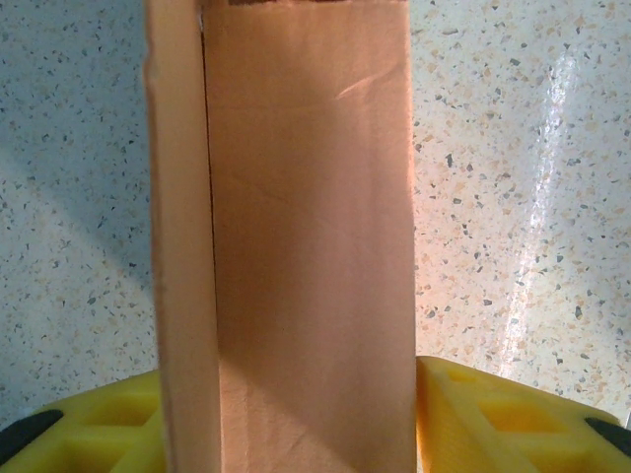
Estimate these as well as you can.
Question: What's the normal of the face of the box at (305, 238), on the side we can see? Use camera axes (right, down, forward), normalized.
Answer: x=0.00, y=0.05, z=-1.00

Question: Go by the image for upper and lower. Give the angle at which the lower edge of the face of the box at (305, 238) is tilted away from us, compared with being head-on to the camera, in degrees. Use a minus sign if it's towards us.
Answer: 3

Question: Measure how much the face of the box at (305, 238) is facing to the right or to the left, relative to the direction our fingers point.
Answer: 1 deg right

